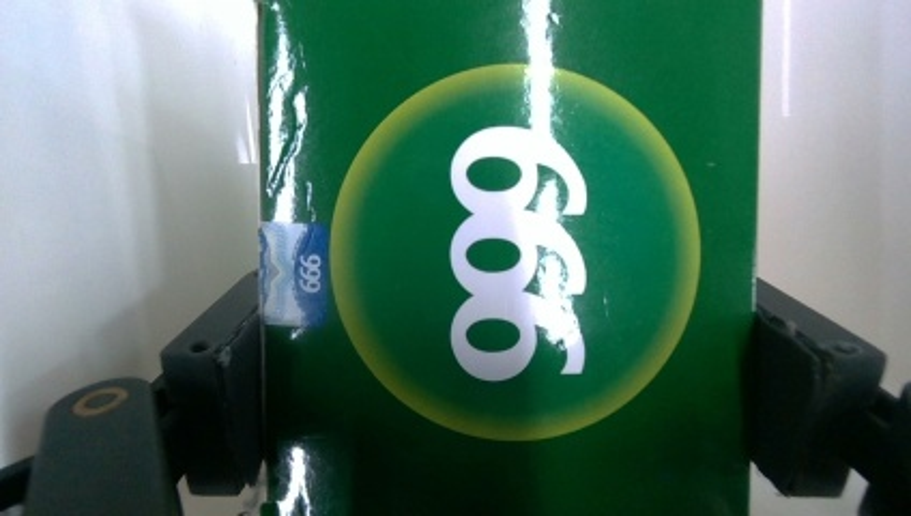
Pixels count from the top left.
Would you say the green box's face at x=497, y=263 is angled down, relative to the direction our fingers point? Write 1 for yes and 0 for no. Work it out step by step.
Normal (right, down, forward): [0.01, 0.05, -1.00]
Fingers: [-0.01, -0.31, 0.95]
Result: 0
